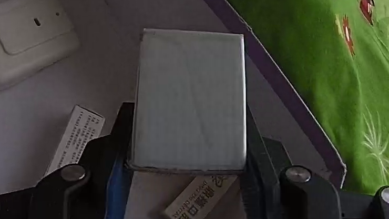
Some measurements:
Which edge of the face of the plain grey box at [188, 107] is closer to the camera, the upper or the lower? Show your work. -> Normal (right, down, forward): [0.05, -0.21, -0.98]
Result: Lower.
